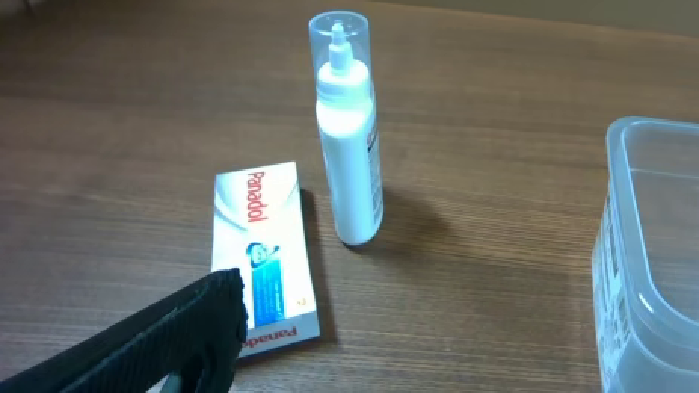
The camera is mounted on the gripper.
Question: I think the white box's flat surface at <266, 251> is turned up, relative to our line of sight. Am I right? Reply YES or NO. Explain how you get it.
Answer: Normal (right, down, forward): [-0.12, -0.71, -0.69]
Result: YES

